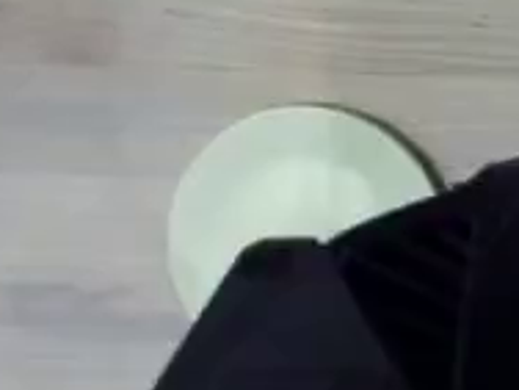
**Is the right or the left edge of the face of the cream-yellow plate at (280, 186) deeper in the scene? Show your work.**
Normal (right, down, forward): [-0.53, 0.17, -0.83]
Result: Left.

